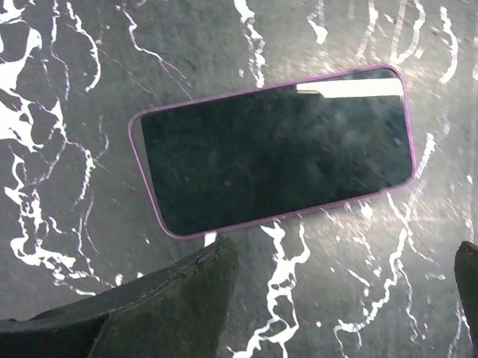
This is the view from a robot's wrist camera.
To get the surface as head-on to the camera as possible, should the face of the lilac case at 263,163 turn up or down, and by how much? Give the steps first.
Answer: Normal (right, down, forward): x=-0.15, y=0.17, z=-0.97
Result: turn it up by 8 degrees
